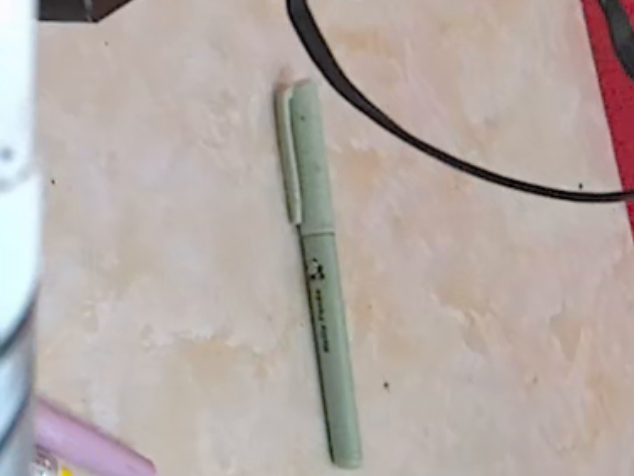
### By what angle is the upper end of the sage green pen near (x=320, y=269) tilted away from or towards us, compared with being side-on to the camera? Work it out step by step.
Ends: upper (x=292, y=81); lower (x=349, y=467)
Axis, lower to upper (right, down, forward): (-0.13, -0.99, 0.09)
Result: 4 deg away from us

